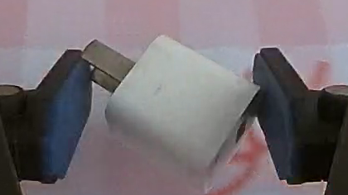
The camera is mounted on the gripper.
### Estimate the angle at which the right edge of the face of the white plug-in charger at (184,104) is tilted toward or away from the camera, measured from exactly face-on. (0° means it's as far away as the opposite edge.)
2 degrees toward the camera

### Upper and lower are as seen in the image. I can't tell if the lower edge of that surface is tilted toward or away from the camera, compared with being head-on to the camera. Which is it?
toward the camera

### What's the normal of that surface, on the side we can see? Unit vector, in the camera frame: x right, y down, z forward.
[-0.04, -0.27, -0.96]

